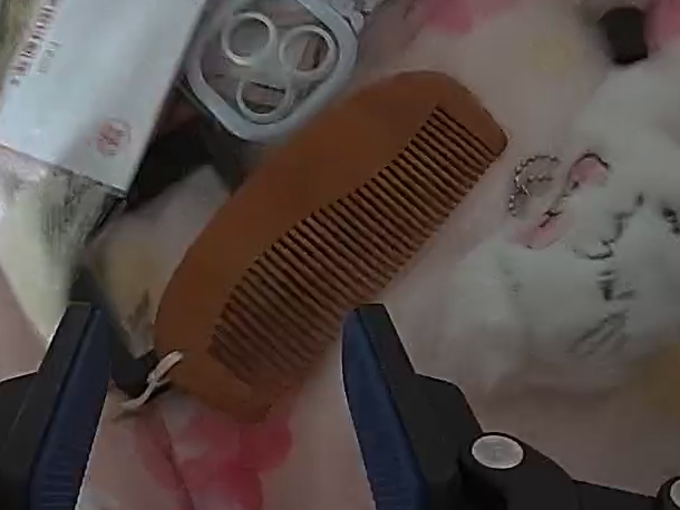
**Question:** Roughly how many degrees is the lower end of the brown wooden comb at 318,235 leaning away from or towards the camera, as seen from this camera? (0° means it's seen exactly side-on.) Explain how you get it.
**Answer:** Ends: lower 173,385; upper 456,80
Axis, upper to lower (right, down, forward): [-0.66, 0.72, -0.20]
Result: Towards the camera by 12°.

